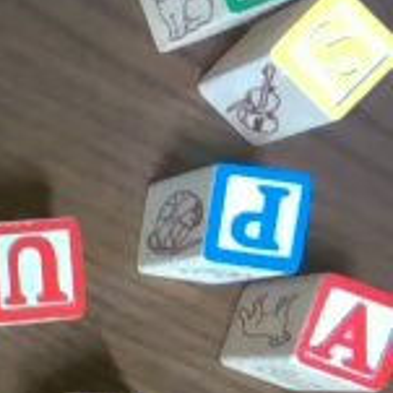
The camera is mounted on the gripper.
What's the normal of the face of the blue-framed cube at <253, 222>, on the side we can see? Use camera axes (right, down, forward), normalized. x=0.59, y=-0.15, z=-0.79
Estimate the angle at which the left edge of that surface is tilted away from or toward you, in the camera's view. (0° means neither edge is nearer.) 39 degrees toward me
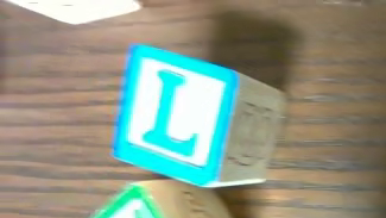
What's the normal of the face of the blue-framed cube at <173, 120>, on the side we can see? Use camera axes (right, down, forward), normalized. x=-0.56, y=-0.11, z=-0.82
